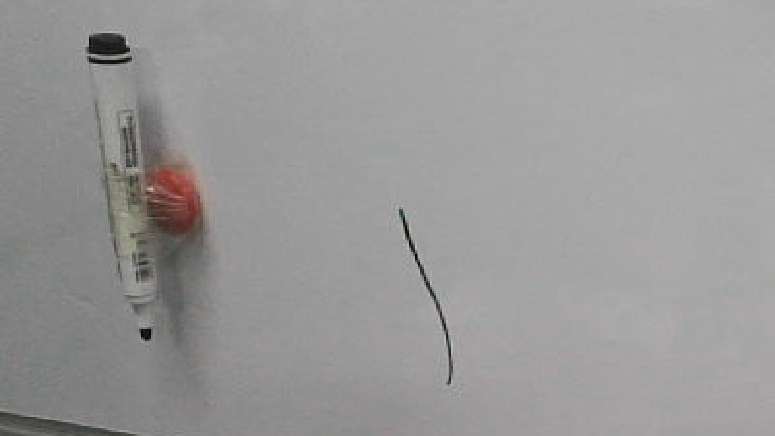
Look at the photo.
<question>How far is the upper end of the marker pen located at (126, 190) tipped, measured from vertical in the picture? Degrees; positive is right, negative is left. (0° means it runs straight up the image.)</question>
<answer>-8</answer>
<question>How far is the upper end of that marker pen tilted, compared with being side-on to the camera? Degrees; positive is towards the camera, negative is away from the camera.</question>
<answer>23</answer>
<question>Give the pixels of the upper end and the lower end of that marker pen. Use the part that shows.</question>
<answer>(104, 33) and (147, 340)</answer>
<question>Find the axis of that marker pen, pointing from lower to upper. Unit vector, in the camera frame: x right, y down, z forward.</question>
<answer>(0.00, -0.91, -0.41)</answer>
